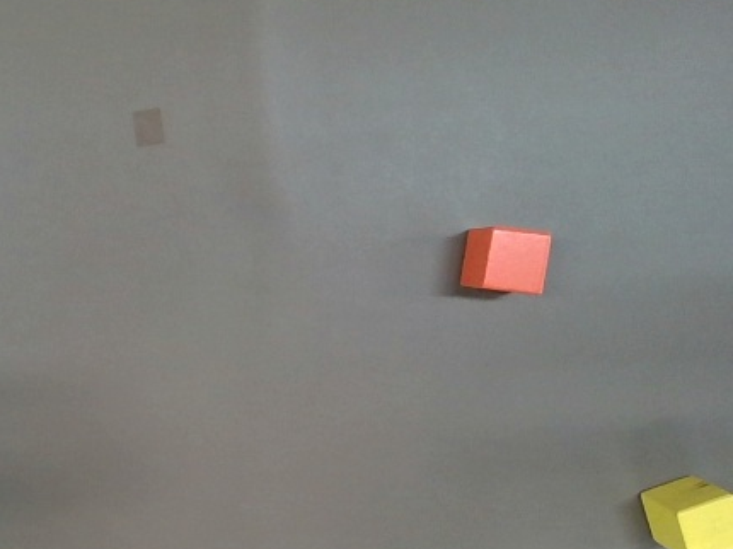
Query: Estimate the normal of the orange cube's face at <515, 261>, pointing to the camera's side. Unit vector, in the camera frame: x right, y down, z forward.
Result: x=0.27, y=0.01, z=-0.96
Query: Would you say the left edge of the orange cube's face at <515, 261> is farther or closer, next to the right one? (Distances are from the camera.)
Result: Closer.
